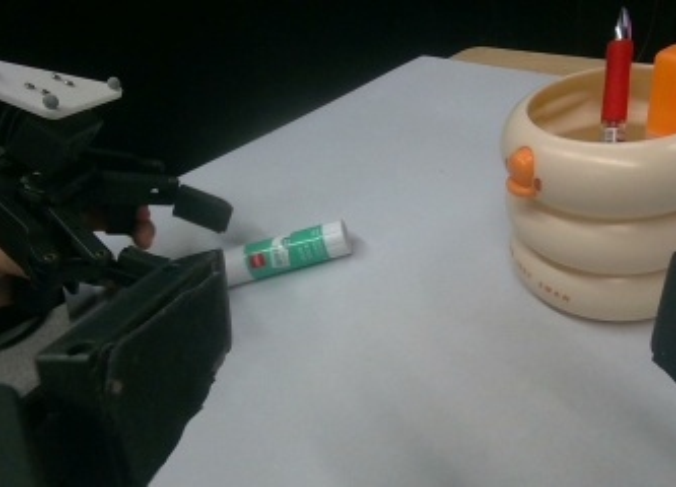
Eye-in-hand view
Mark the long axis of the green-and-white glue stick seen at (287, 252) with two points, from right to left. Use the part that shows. (347, 234) and (223, 272)
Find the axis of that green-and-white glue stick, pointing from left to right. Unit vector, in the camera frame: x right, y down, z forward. (0.95, -0.29, -0.15)
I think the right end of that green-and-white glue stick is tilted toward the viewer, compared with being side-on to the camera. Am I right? yes
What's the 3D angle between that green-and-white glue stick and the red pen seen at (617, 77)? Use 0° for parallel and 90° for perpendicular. 68°
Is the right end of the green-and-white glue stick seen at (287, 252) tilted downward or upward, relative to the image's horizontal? up
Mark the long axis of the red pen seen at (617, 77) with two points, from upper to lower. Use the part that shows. (624, 8) and (611, 141)
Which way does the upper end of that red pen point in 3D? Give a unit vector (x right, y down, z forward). (0.08, -0.99, -0.06)
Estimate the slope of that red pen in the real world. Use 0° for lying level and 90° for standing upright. 50°
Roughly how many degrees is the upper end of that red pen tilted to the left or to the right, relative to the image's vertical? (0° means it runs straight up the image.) 6° right
